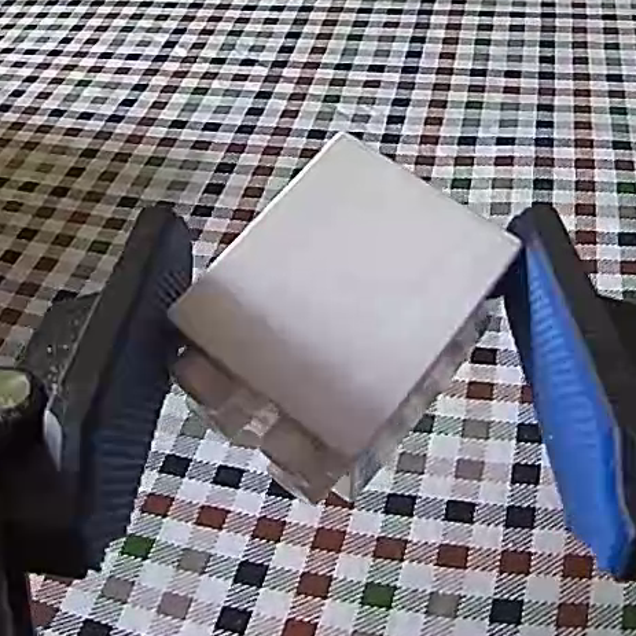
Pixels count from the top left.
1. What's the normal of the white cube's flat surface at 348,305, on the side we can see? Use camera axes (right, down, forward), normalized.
(-0.05, -0.34, -0.94)
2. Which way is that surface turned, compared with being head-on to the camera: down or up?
Up
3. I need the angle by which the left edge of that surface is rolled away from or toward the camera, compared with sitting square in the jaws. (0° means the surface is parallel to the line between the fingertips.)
2 deg away
